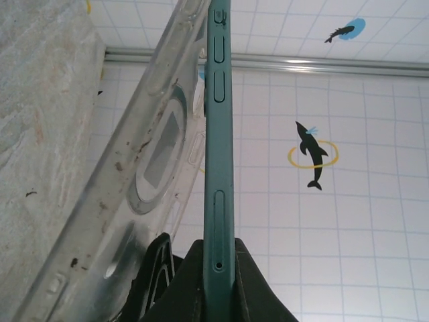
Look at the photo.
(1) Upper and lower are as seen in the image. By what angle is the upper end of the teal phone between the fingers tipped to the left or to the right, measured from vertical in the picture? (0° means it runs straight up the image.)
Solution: 0°
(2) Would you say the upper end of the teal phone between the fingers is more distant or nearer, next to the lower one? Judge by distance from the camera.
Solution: more distant
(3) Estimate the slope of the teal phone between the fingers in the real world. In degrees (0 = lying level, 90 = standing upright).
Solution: 2°
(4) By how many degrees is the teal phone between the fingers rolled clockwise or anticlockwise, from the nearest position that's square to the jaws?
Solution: 1° clockwise
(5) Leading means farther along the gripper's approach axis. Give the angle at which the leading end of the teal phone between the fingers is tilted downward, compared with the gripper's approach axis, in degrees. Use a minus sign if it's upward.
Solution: -46
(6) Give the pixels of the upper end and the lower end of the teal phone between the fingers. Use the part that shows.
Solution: (x=220, y=0) and (x=218, y=321)
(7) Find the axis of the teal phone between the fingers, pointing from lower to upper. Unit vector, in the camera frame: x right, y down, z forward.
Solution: x=0.01, y=-0.96, z=0.29
